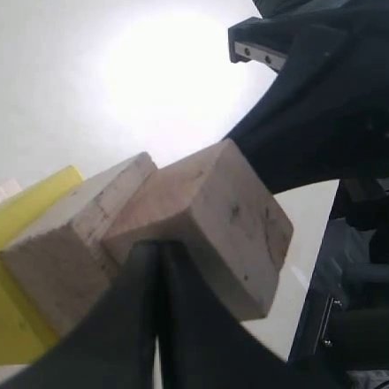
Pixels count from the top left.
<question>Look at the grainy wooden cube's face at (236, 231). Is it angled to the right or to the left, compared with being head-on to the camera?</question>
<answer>To the right.</answer>
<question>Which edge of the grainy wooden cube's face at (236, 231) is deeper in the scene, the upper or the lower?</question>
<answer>The upper edge.</answer>
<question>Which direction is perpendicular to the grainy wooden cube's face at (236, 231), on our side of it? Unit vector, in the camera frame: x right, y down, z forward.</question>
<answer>(0.74, -0.33, -0.59)</answer>
